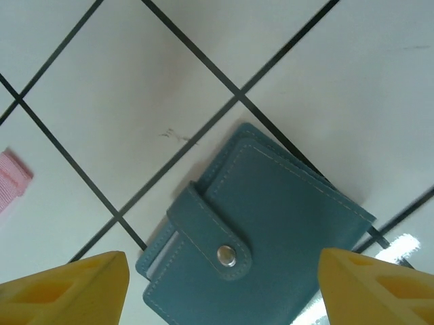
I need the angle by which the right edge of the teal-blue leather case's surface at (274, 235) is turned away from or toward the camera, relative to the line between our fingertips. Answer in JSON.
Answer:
{"direction": "toward", "degrees": 8}
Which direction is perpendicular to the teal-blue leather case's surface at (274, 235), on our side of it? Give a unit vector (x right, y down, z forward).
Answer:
(-0.15, 0.04, -0.99)
